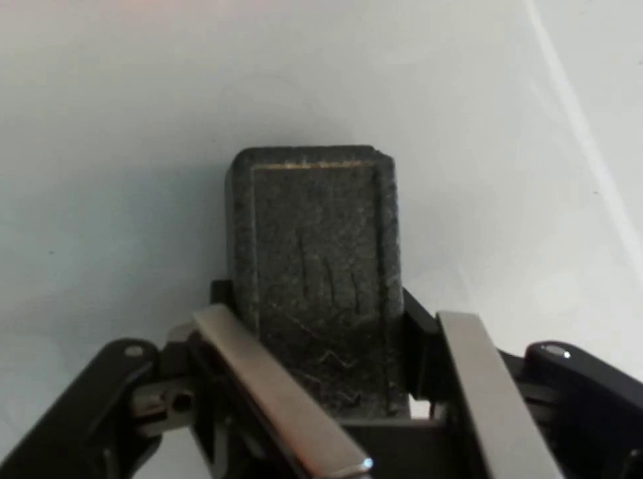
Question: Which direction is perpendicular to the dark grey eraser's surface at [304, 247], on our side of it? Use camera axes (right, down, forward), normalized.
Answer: x=0.26, y=-0.10, z=-0.96

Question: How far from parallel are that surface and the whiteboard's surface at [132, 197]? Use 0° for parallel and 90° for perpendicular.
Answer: 3 degrees.

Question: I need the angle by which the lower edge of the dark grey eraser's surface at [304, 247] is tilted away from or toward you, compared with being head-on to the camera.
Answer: 5 degrees toward me.

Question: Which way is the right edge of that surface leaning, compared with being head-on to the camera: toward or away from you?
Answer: Away from me.

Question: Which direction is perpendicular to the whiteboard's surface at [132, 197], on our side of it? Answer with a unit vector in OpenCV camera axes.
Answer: x=0.23, y=-0.06, z=-0.97

